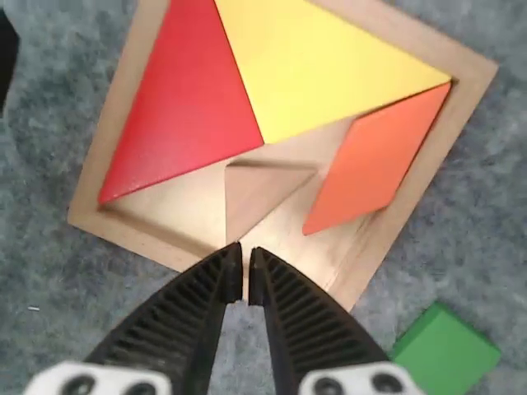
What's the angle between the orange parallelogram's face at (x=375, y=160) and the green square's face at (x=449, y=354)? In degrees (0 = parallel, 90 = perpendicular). 6 degrees
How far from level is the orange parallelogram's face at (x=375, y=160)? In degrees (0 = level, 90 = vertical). 3 degrees
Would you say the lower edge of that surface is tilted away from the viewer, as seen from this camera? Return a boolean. True
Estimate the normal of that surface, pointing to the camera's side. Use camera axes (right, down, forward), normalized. x=-0.07, y=0.31, z=-0.95
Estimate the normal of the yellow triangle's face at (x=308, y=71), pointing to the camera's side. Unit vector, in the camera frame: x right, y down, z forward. x=-0.05, y=0.24, z=-0.97
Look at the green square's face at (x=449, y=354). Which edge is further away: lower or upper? Lower
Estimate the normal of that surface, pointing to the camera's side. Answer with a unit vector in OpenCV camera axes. x=-0.07, y=0.21, z=-0.98
